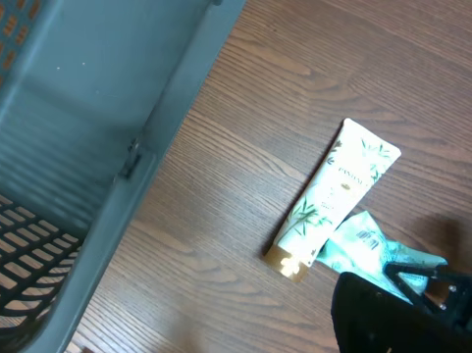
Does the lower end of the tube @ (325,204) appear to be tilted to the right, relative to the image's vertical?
nope
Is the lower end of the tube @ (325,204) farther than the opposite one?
nope
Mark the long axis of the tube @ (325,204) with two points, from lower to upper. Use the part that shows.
(278,271) and (376,130)
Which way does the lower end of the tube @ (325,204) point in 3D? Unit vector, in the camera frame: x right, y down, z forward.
x=-0.57, y=0.79, z=-0.24
